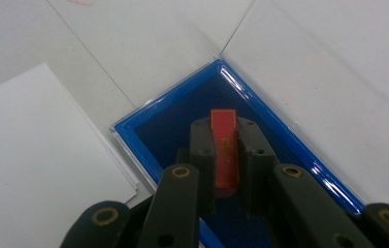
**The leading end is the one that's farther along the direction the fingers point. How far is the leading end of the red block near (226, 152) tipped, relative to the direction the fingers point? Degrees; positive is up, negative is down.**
44

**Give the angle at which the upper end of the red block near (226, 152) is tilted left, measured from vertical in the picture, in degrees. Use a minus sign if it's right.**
4

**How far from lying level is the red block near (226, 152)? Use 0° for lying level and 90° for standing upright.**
6 degrees

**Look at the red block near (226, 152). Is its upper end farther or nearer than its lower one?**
Farther

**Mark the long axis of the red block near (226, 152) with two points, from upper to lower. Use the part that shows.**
(223, 109) and (229, 197)

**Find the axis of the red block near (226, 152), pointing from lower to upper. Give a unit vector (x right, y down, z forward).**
x=0.00, y=-0.89, z=0.47

